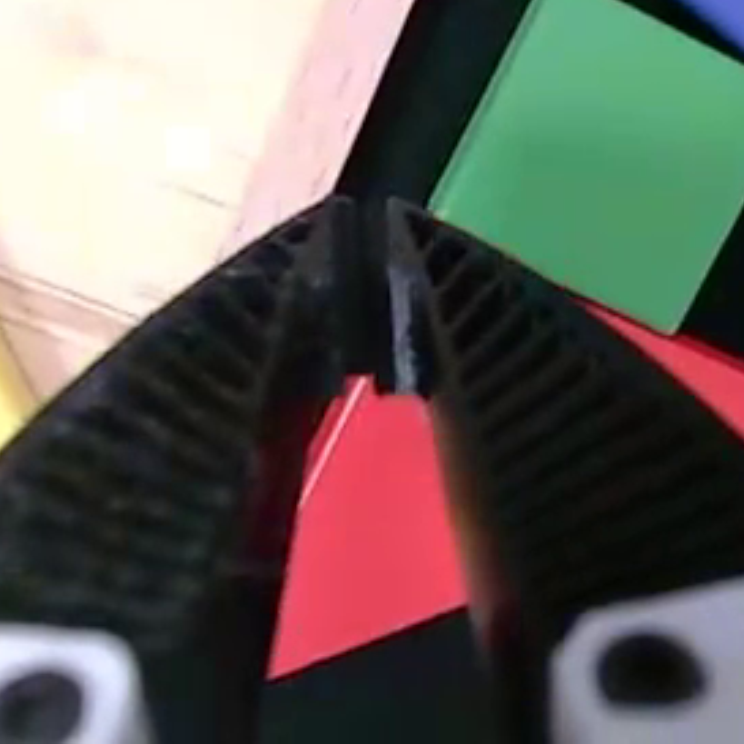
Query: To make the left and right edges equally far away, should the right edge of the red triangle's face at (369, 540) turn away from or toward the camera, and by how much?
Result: Turn it toward the camera by 1 degree
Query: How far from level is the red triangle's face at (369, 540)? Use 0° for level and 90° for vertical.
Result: 3 degrees
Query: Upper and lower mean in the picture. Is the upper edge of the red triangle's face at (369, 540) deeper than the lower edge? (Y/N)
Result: N
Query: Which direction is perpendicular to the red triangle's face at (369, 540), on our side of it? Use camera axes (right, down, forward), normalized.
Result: x=0.01, y=0.39, z=-0.92
